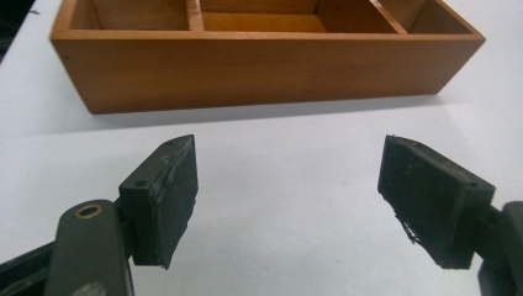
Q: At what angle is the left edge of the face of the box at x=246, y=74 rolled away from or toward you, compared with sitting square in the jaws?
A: Toward by 13 deg
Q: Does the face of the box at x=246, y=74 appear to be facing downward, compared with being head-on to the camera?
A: Yep
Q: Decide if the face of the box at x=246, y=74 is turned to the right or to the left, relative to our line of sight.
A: Right
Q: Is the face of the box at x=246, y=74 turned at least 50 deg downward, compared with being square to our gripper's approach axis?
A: Nope
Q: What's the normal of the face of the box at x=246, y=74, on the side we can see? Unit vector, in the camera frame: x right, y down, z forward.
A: x=0.21, y=0.81, z=-0.55
